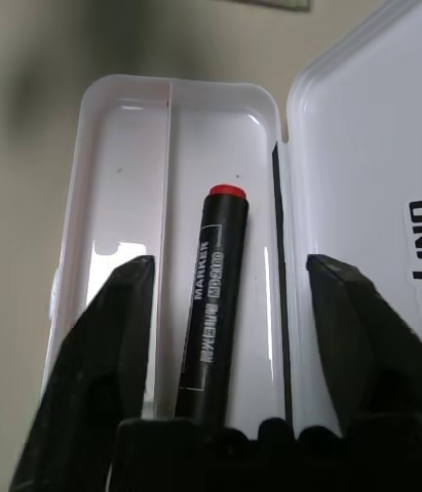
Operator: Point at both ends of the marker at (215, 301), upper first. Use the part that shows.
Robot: (230, 185) and (198, 425)
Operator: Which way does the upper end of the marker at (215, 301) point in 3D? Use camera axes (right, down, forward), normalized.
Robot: [0.13, -0.94, 0.33]
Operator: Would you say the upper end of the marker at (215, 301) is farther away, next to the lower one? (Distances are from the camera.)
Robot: yes
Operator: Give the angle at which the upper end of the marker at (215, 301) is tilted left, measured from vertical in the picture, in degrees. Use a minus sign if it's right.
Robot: -8
